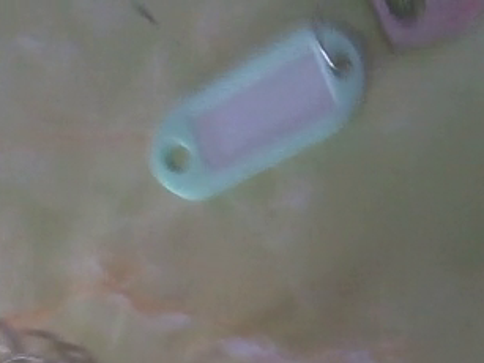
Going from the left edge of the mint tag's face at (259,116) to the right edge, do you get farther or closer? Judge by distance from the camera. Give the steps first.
Normal (right, down, forward): [-0.30, -0.13, -0.94]
Result: closer
